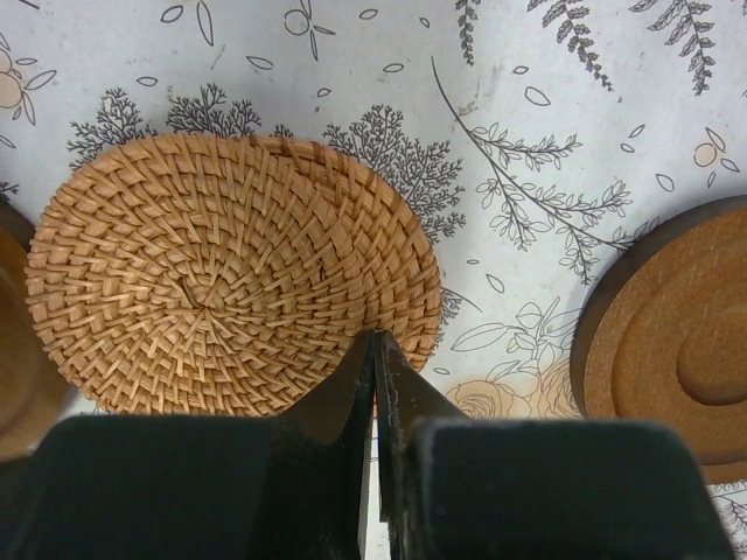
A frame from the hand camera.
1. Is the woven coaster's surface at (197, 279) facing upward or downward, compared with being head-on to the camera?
down
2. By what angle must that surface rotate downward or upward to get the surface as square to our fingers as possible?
turn it 32 deg down
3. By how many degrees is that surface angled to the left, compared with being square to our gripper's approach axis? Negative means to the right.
-5
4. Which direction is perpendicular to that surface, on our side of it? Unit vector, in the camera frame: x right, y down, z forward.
x=0.06, y=0.30, z=-0.95
